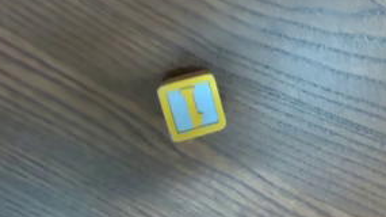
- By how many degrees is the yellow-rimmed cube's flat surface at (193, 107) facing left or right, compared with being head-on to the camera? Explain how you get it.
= Normal (right, down, forward): [-0.02, 0.18, -0.98]
Result: 1° left
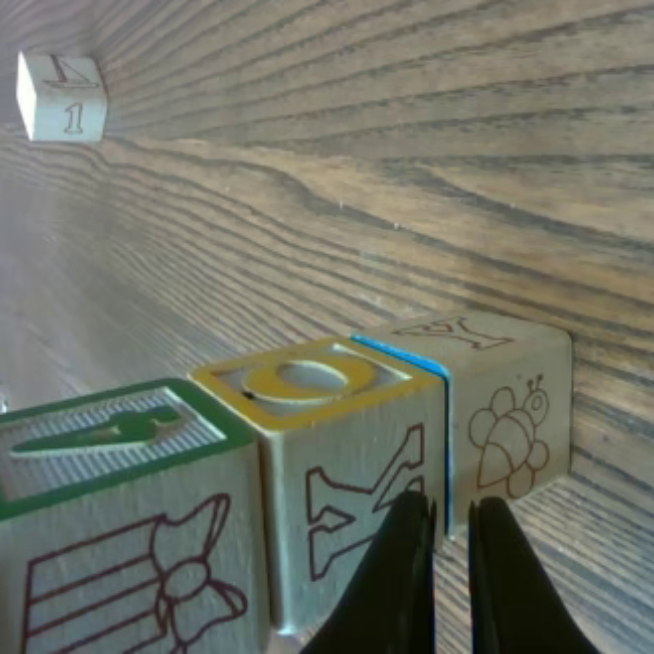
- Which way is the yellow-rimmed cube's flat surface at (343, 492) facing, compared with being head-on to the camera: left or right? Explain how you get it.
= Normal (right, down, forward): [0.54, 0.17, -0.83]
Result: right
